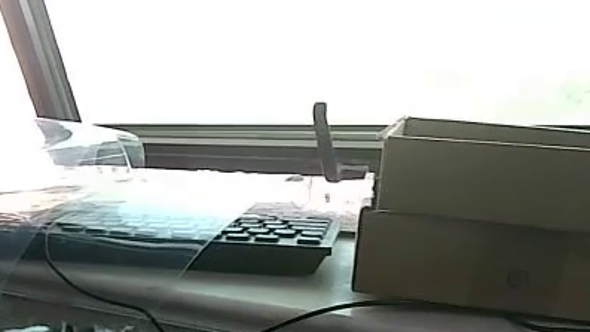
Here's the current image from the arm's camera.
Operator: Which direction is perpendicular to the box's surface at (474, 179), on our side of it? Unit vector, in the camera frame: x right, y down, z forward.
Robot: (-0.20, 0.07, -0.98)
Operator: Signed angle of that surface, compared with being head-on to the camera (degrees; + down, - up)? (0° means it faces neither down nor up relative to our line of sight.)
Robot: 5
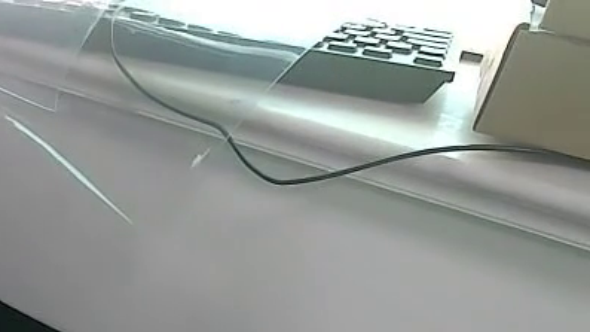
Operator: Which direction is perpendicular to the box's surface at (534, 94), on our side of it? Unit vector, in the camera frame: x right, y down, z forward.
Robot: (-0.27, 0.30, -0.92)
